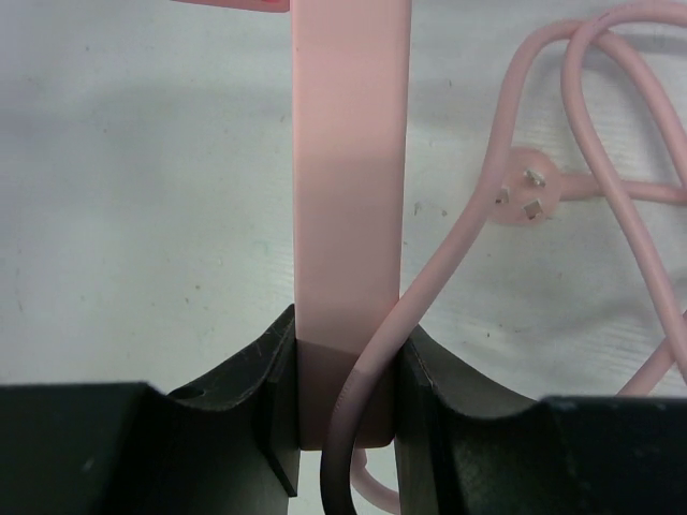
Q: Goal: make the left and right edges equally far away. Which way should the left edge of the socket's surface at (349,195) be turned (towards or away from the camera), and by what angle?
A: Turn it towards the camera by 1°.
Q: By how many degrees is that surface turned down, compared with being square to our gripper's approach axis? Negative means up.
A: -37
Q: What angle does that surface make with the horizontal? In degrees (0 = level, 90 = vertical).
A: 24°.
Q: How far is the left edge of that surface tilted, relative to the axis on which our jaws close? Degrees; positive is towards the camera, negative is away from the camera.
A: 0
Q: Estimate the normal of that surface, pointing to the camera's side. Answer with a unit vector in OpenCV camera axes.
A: [-0.03, 0.22, -0.98]
